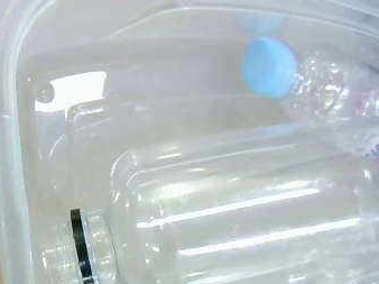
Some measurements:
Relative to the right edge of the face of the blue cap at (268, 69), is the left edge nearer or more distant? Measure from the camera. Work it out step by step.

Normal (right, down, forward): x=0.37, y=0.11, z=-0.92
Result: Nearer

